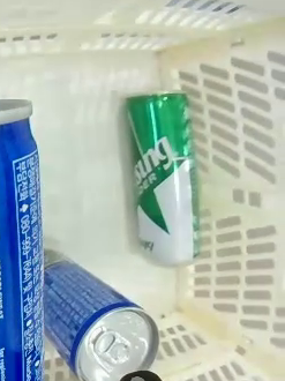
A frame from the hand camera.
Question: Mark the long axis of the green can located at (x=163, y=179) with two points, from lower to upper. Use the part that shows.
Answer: (x=166, y=264) and (x=152, y=93)

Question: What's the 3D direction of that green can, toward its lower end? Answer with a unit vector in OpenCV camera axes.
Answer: [0.07, 0.99, 0.12]

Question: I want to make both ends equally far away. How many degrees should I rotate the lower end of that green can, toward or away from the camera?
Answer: turn it toward the camera by 6 deg

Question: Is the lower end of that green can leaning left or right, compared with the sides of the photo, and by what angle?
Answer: right by 5 deg

